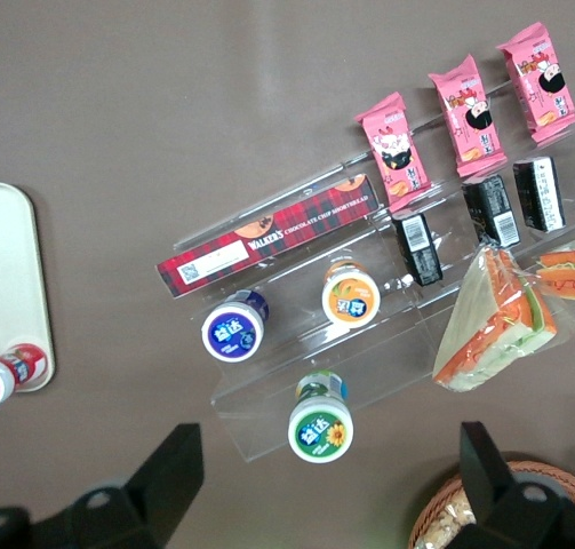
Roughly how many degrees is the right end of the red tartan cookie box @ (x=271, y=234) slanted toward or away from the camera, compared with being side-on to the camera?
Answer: Toward by 9 deg
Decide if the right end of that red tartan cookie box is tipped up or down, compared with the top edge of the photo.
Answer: Up
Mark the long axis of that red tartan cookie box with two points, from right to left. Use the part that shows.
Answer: (x=372, y=188) and (x=164, y=282)
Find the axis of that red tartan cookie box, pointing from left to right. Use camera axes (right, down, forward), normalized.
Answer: (0.90, -0.41, -0.16)
